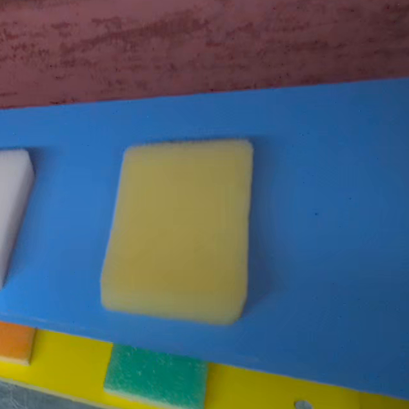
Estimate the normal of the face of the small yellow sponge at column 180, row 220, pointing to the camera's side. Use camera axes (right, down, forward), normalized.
[0.05, -0.64, -0.77]

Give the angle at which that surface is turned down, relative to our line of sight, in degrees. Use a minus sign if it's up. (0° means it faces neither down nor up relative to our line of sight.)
-38

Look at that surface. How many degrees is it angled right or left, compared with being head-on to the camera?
2° right

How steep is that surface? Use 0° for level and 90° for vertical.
2°

